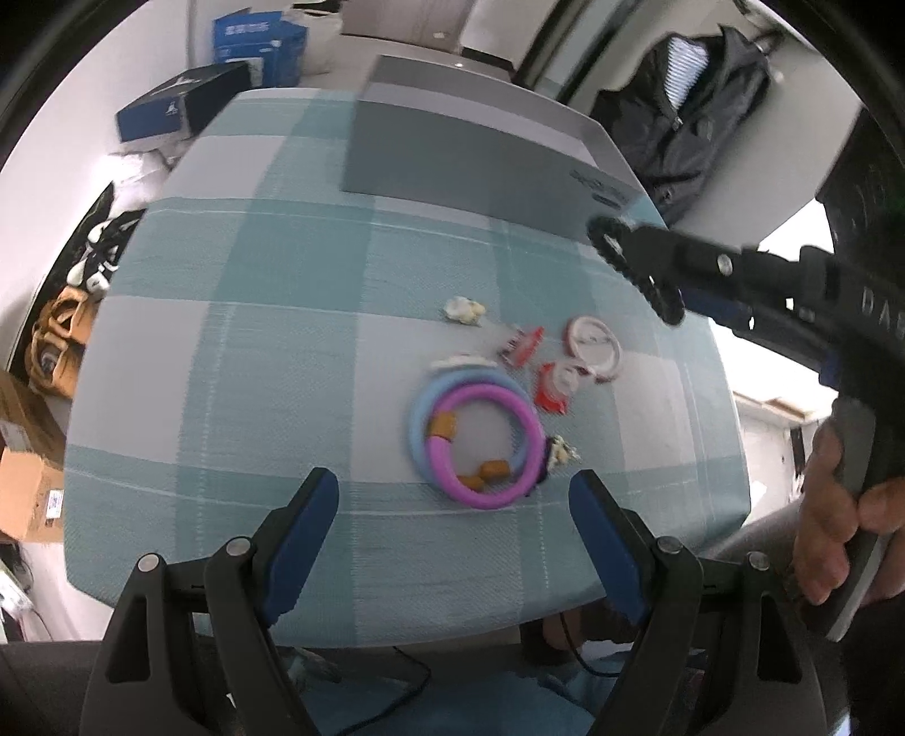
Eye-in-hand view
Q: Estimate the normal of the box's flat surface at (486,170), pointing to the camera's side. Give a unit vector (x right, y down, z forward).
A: [0.05, 0.93, -0.37]
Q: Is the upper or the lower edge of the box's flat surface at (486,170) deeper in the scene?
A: the lower edge
